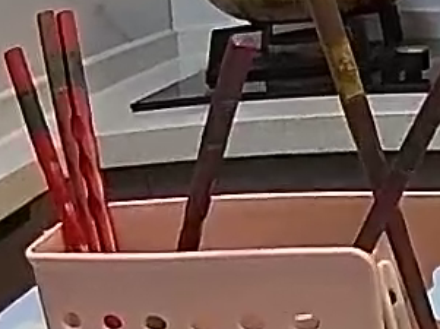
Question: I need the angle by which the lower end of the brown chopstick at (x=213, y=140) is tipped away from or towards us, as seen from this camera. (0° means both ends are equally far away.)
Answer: 35° away from us

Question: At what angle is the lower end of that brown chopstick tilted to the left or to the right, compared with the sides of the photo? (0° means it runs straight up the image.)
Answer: 15° to the left

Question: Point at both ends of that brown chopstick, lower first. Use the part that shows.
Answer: (x=186, y=251) and (x=245, y=31)

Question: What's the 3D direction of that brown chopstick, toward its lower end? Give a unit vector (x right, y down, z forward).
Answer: x=-0.19, y=0.79, z=0.58

